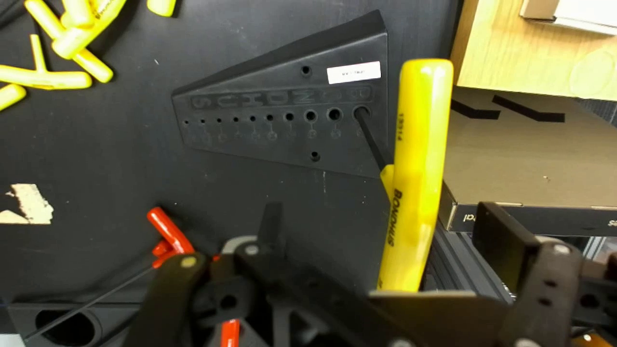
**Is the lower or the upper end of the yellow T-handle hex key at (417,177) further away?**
the lower end

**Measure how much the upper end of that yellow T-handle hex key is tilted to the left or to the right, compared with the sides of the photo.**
7 deg to the right

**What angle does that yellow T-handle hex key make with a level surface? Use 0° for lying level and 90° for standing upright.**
8 deg

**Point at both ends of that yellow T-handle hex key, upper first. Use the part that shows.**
(432,58) and (402,294)

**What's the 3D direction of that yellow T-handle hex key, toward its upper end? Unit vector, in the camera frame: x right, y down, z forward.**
x=0.03, y=-0.95, z=-0.30

